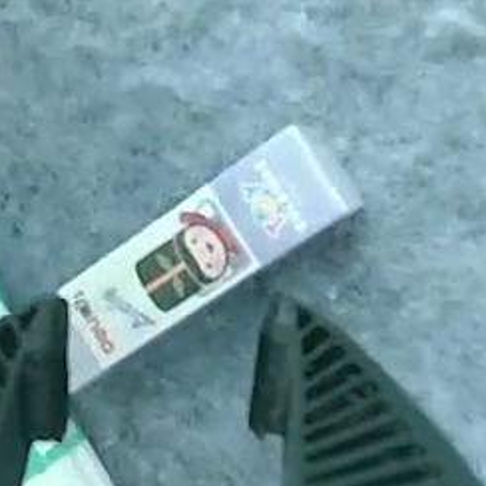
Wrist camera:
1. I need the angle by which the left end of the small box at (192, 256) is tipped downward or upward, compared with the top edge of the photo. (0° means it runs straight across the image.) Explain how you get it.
Ends: left (50, 357); right (333, 157)
Result: 35 degrees down
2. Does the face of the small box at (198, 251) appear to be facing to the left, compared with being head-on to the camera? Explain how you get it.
Normal (right, down, forward): x=-0.31, y=0.07, z=-0.95
Result: yes
